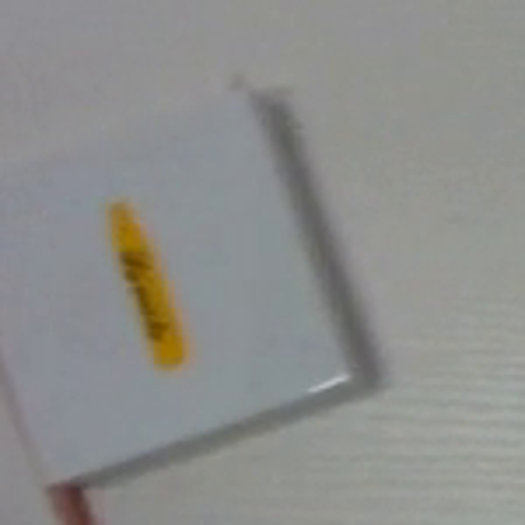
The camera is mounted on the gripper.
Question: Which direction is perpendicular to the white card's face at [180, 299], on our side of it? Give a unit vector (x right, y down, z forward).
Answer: [-0.45, -0.16, -0.88]

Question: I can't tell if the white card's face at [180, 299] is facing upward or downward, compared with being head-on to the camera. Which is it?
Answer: upward

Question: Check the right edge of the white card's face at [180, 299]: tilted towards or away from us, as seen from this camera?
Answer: towards us

